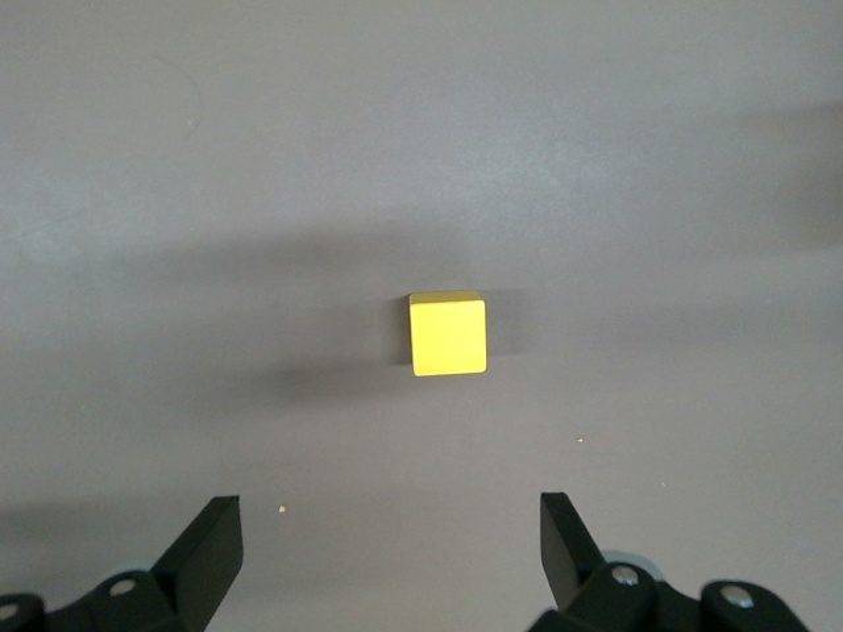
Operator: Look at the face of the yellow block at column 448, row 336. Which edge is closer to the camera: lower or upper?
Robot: upper
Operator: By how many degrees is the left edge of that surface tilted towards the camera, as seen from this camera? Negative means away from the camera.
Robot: 3
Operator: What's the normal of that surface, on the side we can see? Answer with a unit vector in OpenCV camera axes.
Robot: (0.00, 0.19, -0.98)
